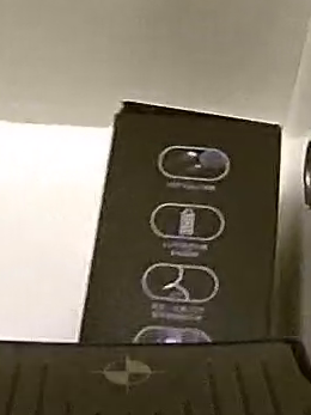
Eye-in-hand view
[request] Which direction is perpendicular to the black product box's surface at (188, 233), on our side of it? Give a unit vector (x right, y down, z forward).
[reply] x=-0.03, y=-0.41, z=-0.91
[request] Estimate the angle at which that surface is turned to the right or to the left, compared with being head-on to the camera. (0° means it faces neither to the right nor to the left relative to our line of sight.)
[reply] 0 degrees
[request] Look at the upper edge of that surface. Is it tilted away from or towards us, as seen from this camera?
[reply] away
